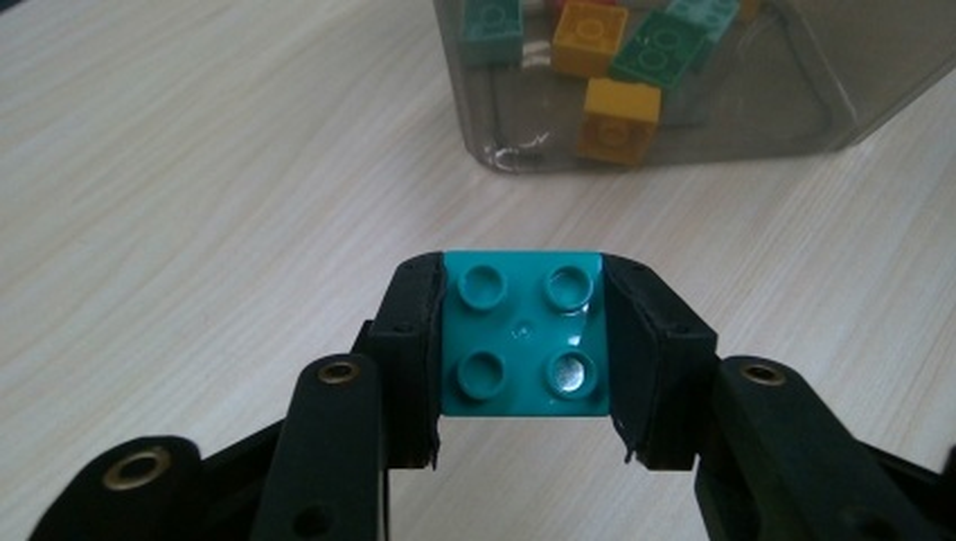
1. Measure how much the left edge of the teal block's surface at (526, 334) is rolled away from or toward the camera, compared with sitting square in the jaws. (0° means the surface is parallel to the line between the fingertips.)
Toward the camera by 1 degree.
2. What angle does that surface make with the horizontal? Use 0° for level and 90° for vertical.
15 degrees.
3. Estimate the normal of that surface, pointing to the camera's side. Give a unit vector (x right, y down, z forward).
[0.01, -0.20, -0.98]
